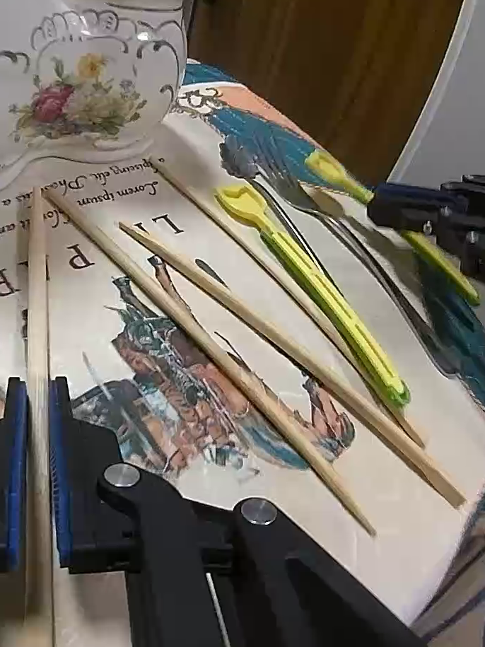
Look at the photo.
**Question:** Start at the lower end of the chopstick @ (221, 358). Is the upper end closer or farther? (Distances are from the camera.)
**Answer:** Farther.

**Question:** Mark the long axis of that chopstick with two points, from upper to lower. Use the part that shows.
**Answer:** (47, 191) and (377, 533)

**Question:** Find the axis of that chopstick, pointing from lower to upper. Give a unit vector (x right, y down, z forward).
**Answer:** (-0.72, -0.68, 0.12)

